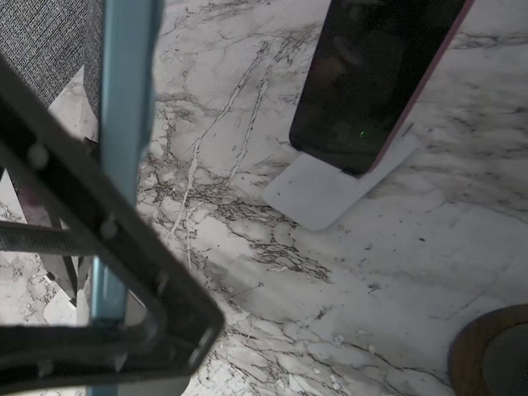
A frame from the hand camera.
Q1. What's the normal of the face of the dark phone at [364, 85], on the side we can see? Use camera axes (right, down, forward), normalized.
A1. x=-0.64, y=0.39, z=-0.66

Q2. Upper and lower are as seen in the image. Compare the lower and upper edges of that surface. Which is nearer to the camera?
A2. the upper edge

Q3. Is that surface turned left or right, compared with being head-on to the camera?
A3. left

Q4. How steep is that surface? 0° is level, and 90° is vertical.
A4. 69 degrees

